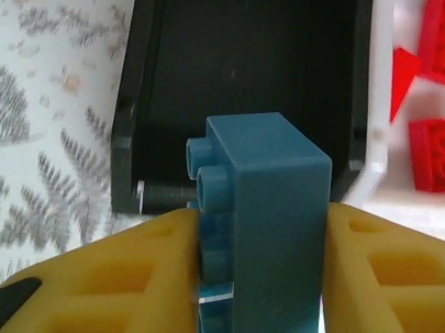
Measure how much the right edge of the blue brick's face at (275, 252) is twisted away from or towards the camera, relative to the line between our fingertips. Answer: away from the camera by 15 deg
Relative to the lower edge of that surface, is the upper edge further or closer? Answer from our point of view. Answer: closer
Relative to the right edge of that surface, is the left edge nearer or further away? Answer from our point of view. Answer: nearer
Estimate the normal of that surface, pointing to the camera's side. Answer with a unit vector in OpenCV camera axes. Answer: (0.18, 0.38, -0.91)
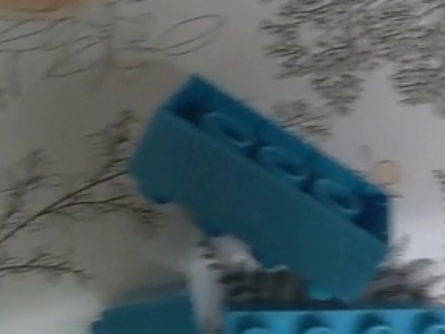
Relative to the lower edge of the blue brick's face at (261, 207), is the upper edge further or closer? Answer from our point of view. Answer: closer
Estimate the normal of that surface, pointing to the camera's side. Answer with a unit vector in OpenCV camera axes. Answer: (-0.17, 0.35, -0.92)
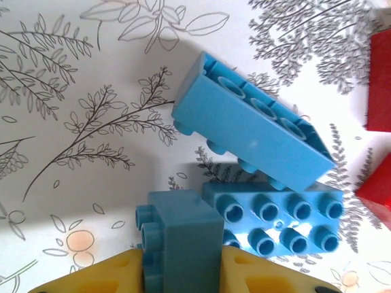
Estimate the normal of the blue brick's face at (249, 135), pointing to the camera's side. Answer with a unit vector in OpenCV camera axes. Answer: (-0.03, 0.46, -0.89)
